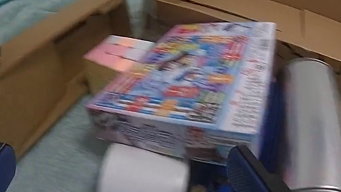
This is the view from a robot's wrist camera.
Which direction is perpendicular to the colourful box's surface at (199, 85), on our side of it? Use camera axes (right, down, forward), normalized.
x=-0.11, y=-0.78, z=-0.62
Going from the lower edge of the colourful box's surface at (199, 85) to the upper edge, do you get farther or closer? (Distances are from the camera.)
farther
